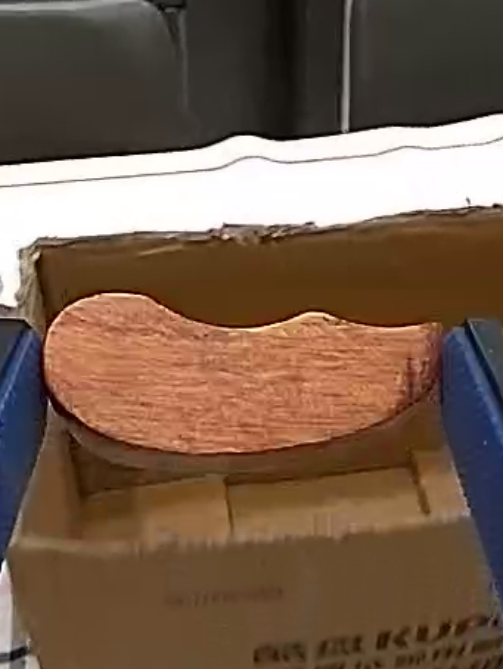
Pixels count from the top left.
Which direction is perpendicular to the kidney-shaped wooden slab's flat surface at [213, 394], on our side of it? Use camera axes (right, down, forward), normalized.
x=0.14, y=-0.41, z=-0.90

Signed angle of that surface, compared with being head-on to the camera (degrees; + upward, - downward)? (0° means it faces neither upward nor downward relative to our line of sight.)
21

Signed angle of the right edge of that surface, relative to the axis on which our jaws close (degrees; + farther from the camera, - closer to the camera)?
7

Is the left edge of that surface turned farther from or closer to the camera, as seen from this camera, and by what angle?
Closer by 7 degrees.

